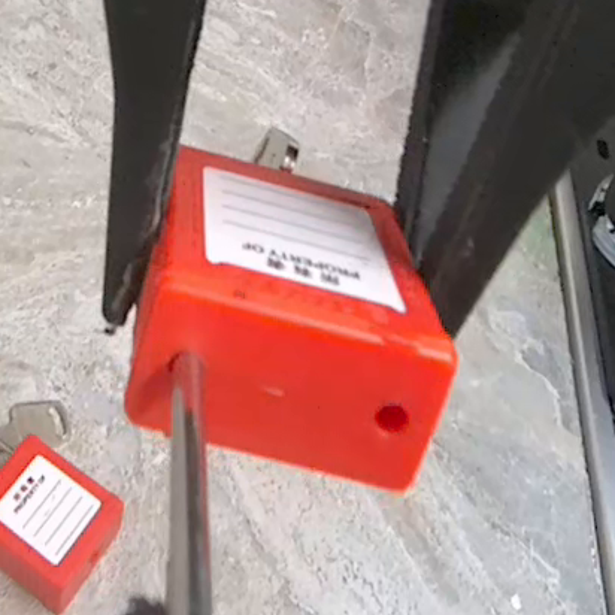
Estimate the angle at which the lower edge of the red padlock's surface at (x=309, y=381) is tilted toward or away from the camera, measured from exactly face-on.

away by 32°

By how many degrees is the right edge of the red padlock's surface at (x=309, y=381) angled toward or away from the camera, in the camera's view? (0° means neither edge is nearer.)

away by 6°

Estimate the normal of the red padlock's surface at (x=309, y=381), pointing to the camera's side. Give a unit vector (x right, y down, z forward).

x=0.09, y=0.48, z=-0.87

